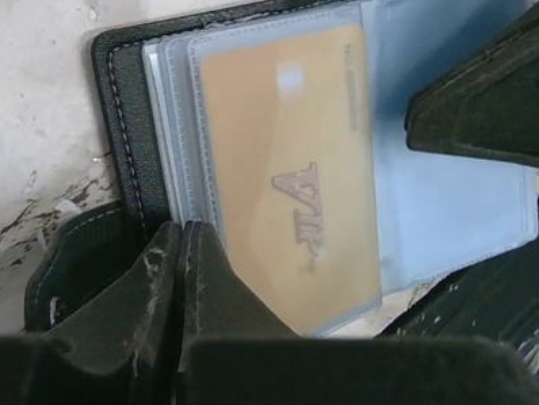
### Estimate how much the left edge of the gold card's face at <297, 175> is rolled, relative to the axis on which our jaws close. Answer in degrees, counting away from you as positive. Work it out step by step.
Normal (right, down, forward): [0.57, 0.21, -0.80]
Line between the fingertips: [0.99, -0.01, 0.10]
Result: -29

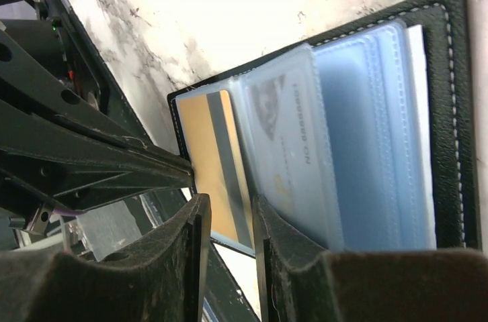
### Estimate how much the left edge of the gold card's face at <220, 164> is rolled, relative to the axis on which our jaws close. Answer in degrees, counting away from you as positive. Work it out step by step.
Normal (right, down, forward): [-0.76, 0.30, -0.58]
Line between the fingertips: [1.00, -0.01, 0.00]
Result: 50

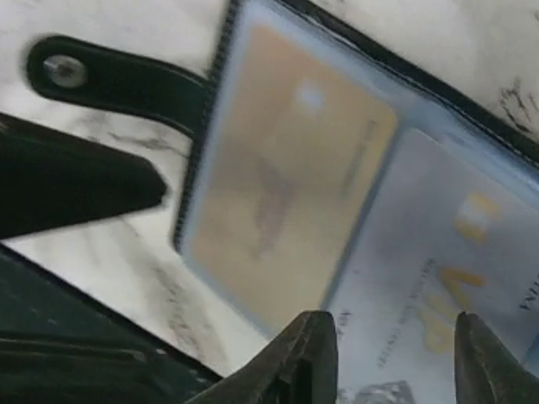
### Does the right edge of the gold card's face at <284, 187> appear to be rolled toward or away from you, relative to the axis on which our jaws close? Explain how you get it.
Normal (right, down, forward): [-0.71, 0.19, -0.68]
Line between the fingertips: [0.98, -0.02, -0.22]
Result: toward

